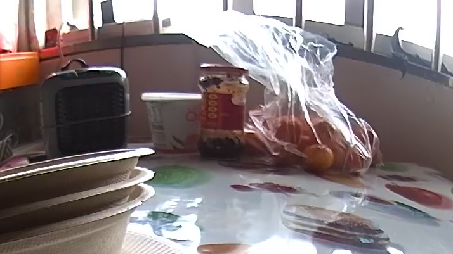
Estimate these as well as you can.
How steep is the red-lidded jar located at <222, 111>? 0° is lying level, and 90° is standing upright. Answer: 89°
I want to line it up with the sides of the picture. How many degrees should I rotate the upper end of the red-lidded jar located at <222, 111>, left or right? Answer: turn it 1° left
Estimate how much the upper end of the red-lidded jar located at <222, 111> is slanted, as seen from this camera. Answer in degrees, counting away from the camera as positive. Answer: -3
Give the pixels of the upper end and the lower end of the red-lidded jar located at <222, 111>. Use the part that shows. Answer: <222, 64> and <221, 158>
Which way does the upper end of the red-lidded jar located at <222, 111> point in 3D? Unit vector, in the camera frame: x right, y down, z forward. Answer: [0.04, -0.99, -0.10]
